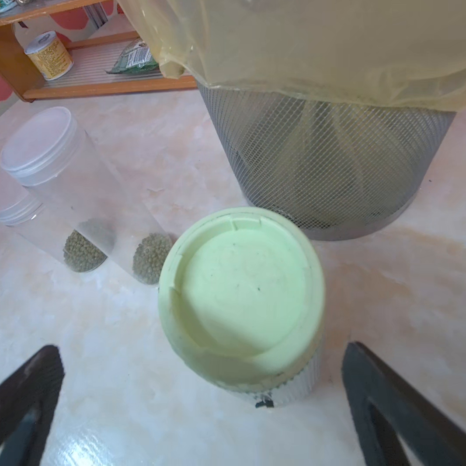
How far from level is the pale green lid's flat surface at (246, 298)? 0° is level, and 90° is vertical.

3°

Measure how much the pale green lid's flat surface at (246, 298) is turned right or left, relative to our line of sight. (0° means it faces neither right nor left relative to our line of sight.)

left by 9°

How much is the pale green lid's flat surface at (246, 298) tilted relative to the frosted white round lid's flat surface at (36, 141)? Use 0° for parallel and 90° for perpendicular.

2°

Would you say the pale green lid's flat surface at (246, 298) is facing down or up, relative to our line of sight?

up

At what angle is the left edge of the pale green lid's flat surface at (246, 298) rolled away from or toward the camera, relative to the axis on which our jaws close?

away by 17°

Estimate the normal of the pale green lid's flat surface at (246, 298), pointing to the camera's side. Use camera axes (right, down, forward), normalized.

(-0.19, -0.45, -0.87)

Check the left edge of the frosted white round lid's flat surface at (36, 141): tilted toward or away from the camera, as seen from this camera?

away

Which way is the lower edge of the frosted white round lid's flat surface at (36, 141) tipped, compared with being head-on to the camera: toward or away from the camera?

toward

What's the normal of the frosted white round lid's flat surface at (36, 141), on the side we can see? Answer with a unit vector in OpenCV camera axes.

(-0.19, -0.47, -0.86)

